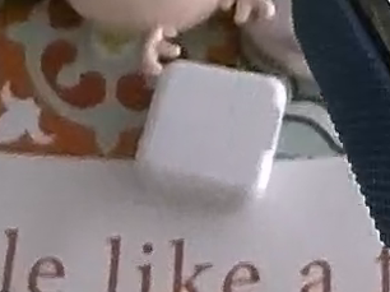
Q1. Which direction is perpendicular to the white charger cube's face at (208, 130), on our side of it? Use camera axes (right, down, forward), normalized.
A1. (0.00, -0.23, -0.97)

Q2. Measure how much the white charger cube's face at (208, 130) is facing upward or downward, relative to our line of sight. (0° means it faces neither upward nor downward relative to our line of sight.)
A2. 14° upward

